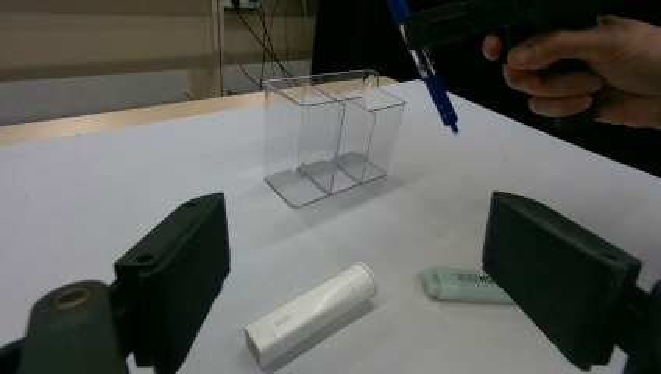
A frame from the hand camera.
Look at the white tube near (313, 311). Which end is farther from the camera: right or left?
right
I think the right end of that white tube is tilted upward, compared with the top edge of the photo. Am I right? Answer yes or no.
yes
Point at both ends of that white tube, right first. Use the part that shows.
(372, 274) and (250, 350)
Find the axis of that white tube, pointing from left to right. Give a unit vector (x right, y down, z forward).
[0.79, -0.32, 0.53]
